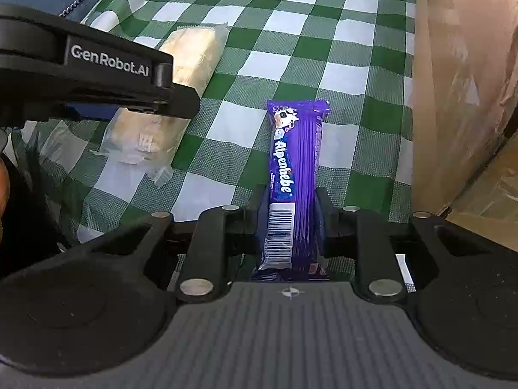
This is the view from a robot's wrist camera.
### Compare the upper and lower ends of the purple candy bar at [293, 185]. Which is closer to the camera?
the lower end

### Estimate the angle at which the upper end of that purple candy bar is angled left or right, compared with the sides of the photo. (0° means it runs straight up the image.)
right by 4°

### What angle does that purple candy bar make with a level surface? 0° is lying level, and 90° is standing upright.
2°

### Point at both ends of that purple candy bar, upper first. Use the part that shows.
[299, 98] and [287, 272]

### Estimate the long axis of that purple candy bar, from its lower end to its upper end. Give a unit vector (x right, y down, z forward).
[0.12, -0.89, 0.44]

